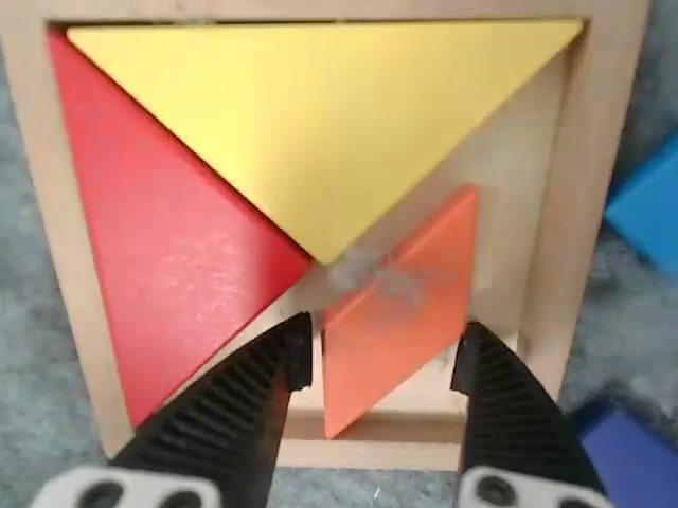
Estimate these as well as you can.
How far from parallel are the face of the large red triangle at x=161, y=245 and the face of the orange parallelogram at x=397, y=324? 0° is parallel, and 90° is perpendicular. 2 deg.
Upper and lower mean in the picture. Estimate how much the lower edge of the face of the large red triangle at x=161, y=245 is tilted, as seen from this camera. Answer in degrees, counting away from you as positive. 24
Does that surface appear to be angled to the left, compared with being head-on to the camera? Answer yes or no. Yes.
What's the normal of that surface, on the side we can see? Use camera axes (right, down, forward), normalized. x=-0.08, y=0.40, z=-0.91
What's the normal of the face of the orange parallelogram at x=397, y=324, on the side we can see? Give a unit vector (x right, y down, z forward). x=-0.05, y=0.41, z=-0.91
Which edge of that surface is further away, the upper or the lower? The lower edge.
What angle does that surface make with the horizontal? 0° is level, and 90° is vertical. 2 deg.
